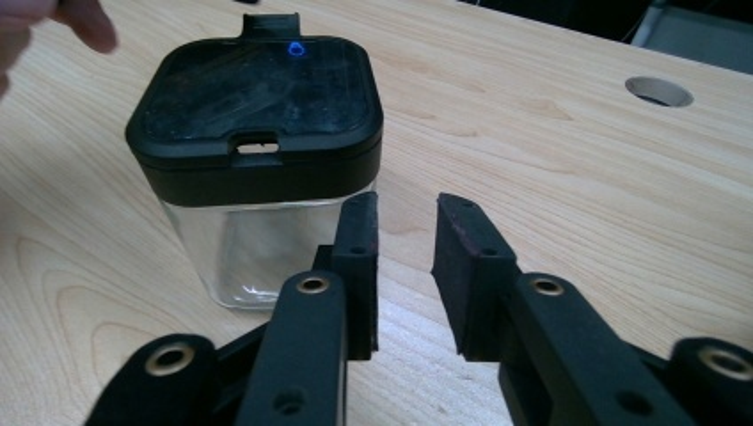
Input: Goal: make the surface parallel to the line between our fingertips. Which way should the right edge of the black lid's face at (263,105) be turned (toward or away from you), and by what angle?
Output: turn it toward me by 2 degrees
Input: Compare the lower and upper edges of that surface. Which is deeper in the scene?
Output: the upper edge
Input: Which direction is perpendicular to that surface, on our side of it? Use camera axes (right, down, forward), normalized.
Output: x=0.04, y=-0.68, z=-0.74
